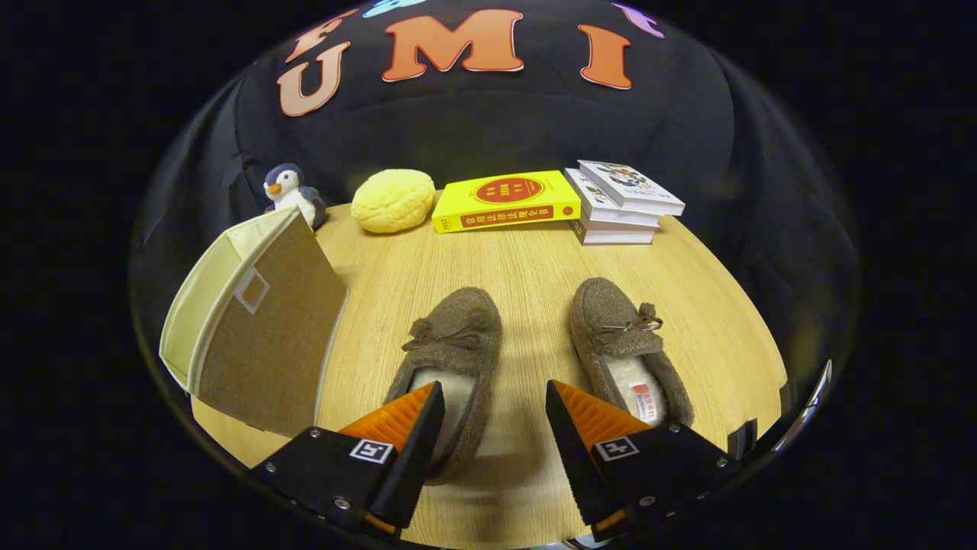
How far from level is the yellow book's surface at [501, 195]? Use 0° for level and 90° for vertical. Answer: 8 degrees
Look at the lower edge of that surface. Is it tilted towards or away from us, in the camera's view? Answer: towards us
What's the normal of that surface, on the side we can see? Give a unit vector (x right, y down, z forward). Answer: (-0.18, -0.68, -0.71)
